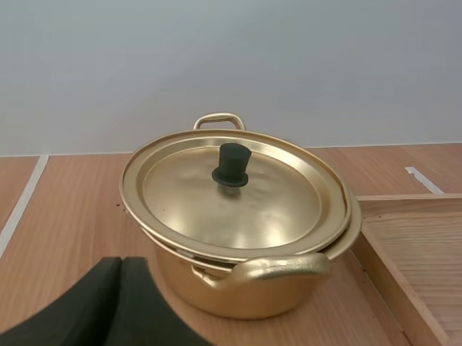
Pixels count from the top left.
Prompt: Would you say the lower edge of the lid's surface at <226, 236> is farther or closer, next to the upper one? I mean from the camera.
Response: closer

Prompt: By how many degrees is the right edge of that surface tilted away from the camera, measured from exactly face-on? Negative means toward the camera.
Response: 9

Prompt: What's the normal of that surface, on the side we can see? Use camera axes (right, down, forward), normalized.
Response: (0.10, -0.84, -0.53)

